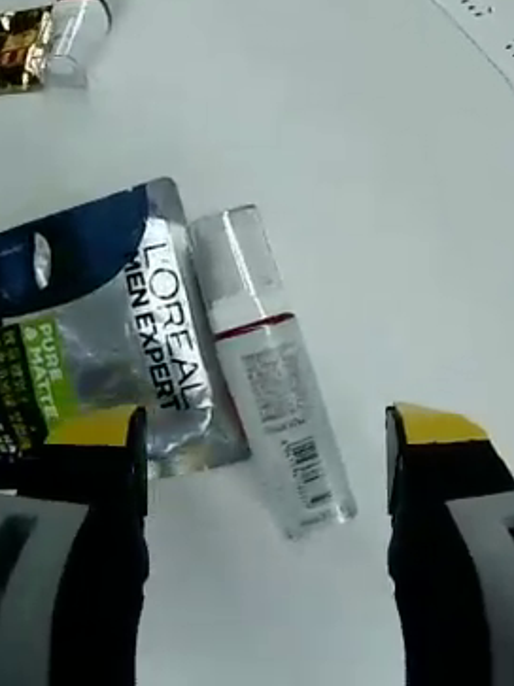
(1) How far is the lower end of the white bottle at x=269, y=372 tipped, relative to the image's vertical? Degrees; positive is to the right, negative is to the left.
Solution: 19
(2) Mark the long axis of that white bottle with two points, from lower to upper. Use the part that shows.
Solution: x=324, y=528 and x=218, y=213
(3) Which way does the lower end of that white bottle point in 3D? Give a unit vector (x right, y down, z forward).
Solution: x=0.31, y=0.95, z=0.02
